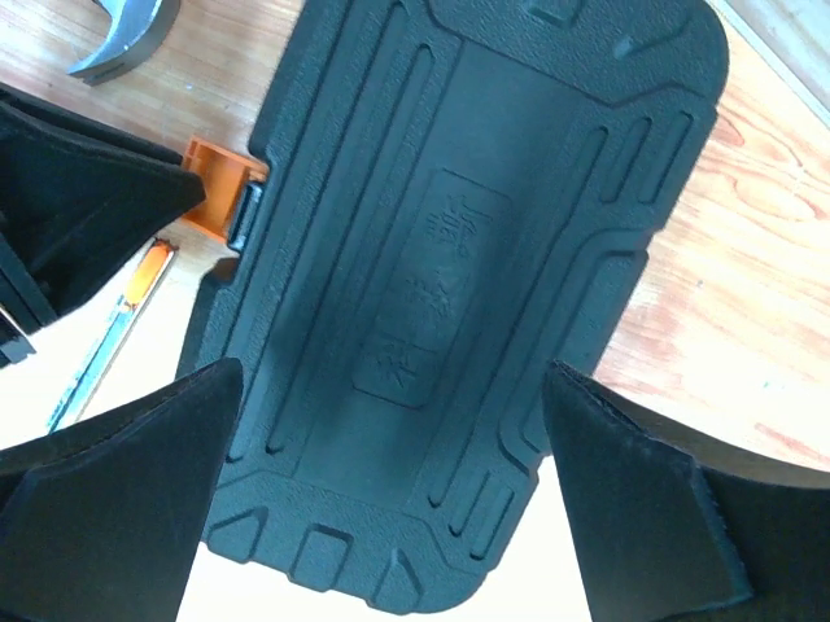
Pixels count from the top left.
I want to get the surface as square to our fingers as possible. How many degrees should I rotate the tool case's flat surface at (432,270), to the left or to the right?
Turn it to the left by 5 degrees.

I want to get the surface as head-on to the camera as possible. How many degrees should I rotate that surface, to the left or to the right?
Turn it to the left by 6 degrees.

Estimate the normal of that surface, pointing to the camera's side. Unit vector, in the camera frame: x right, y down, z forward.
x=0.07, y=0.19, z=-0.98

